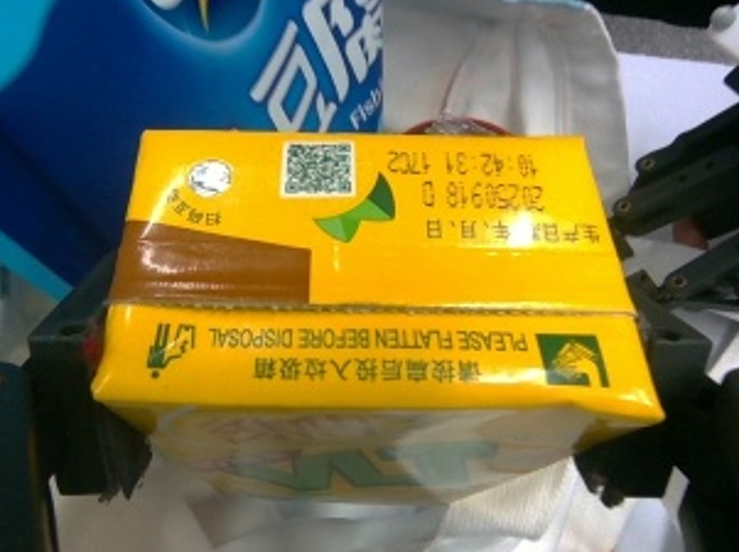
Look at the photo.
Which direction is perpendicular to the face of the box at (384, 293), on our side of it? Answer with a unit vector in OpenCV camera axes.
(0.11, -0.41, -0.91)
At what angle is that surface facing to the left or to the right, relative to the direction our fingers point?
2° left
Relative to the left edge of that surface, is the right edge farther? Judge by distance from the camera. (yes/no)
Yes
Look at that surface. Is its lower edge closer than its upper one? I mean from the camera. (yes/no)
Yes
